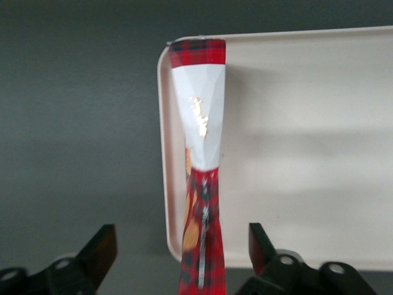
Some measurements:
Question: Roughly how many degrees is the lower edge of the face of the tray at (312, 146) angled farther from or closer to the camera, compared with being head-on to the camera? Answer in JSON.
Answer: {"direction": "farther", "degrees": 9}

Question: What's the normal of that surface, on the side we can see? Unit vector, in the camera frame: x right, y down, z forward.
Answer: (-0.09, 0.15, -0.98)

